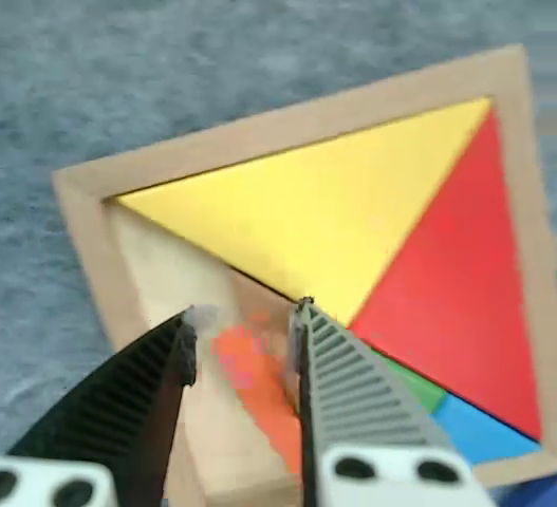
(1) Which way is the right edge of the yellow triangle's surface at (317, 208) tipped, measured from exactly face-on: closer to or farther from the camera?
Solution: farther
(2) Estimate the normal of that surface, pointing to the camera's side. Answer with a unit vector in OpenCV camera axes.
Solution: (0.14, 0.22, -0.96)
